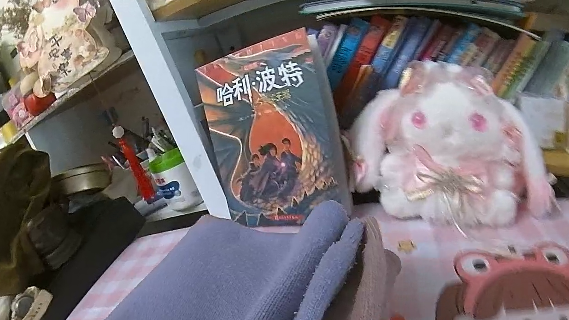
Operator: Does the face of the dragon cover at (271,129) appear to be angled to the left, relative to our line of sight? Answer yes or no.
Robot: Yes.
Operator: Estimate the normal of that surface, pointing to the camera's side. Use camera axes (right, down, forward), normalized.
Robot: [-0.50, 0.15, -0.85]
